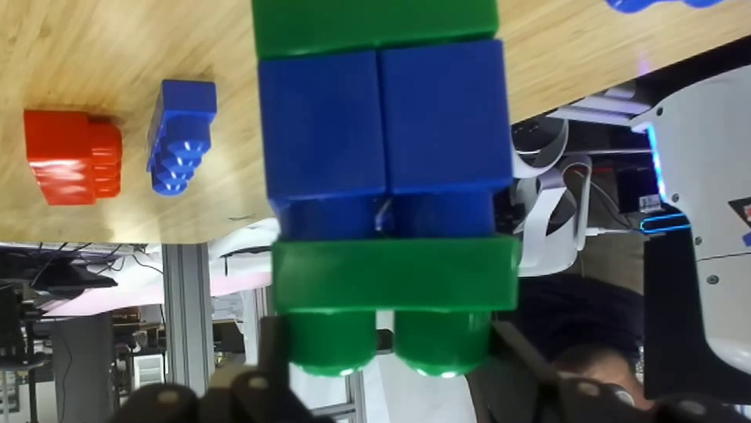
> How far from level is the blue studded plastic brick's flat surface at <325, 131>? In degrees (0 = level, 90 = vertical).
81 degrees
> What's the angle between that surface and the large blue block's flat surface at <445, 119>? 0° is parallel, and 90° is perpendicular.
1 degree
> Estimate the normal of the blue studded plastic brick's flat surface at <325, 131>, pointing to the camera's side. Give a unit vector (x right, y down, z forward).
[0.07, -0.03, -1.00]
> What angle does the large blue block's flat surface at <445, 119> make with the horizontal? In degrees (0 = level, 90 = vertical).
82 degrees
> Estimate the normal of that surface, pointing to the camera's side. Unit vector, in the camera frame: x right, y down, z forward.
[0.06, -0.05, -1.00]
